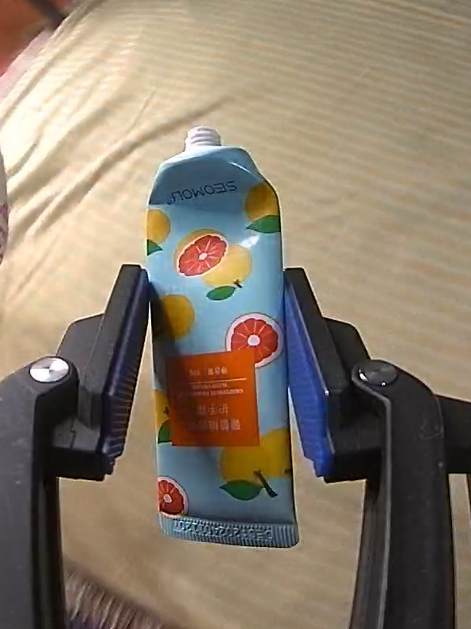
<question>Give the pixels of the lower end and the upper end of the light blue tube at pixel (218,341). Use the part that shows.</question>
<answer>(225,551) and (210,127)</answer>
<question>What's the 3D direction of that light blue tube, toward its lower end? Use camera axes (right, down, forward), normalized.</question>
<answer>(0.05, 0.99, -0.15)</answer>
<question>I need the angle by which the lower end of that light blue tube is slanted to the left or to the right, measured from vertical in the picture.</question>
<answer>2° right.</answer>
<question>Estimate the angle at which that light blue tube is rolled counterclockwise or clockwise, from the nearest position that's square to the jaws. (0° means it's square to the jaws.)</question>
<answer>2° CCW.</answer>
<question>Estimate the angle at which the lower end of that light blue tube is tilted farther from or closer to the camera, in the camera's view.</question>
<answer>7° closer.</answer>
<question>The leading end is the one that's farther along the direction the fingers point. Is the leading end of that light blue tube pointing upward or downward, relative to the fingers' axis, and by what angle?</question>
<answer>47° up.</answer>
